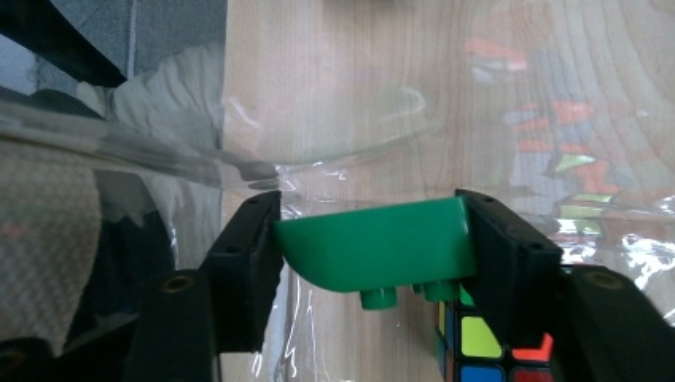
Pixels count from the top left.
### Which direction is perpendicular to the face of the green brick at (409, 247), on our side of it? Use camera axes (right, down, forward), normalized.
(0.04, -0.05, -1.00)

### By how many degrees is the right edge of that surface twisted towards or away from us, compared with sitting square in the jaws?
2° away

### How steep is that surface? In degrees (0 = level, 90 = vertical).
11°

